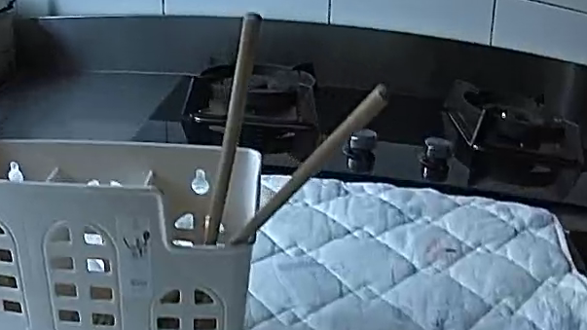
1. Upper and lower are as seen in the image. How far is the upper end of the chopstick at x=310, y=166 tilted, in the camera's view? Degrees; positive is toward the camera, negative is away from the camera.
28
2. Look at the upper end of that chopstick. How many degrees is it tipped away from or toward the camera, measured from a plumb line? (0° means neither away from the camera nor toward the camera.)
12 degrees toward
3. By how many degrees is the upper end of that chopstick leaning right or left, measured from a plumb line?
35 degrees right
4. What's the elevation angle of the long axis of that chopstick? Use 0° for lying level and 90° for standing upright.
54 degrees
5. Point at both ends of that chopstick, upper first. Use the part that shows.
x=386, y=87 and x=233, y=245
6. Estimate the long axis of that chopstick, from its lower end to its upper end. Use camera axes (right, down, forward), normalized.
(0.61, -0.64, -0.47)
